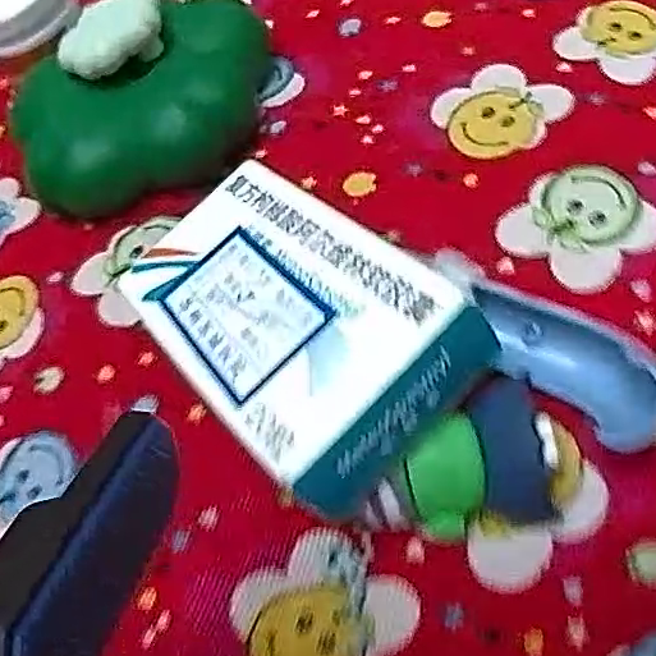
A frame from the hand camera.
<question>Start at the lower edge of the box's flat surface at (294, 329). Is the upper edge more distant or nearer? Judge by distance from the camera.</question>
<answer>more distant</answer>
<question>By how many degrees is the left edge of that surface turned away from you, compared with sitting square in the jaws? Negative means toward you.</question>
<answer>20</answer>
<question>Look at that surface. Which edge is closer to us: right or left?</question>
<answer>right</answer>
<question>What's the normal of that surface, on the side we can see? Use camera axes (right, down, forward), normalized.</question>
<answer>(-0.45, -0.55, -0.70)</answer>
